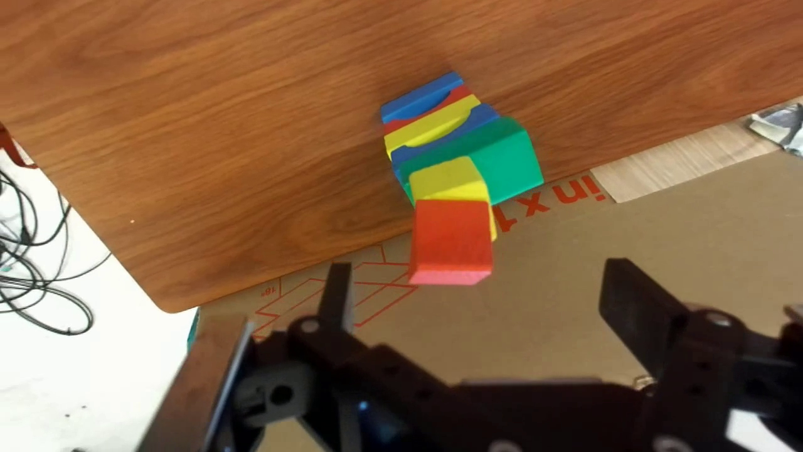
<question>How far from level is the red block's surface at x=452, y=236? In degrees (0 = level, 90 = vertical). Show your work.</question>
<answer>Normal (right, down, forward): x=-0.09, y=-0.57, z=-0.81
Up: x=0.09, y=0.53, z=-0.84
Result: 68°</answer>
